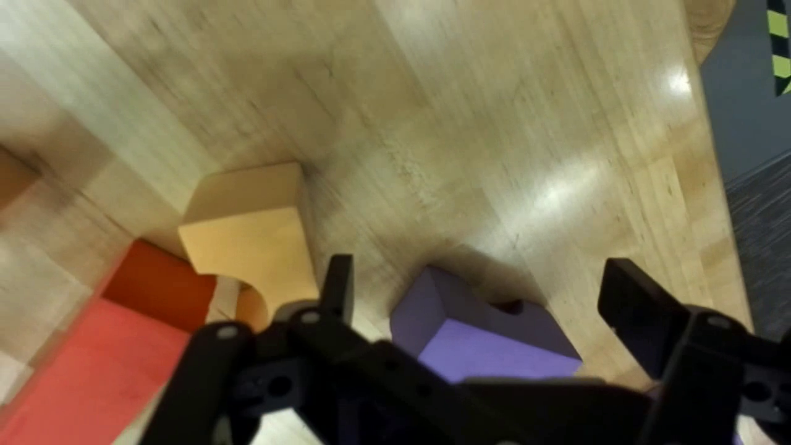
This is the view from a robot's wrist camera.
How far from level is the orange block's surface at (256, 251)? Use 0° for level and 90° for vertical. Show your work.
Normal (right, down, forward): x=0.15, y=0.49, z=-0.86
Up: x=0.16, y=0.50, z=-0.85
Result: 1°
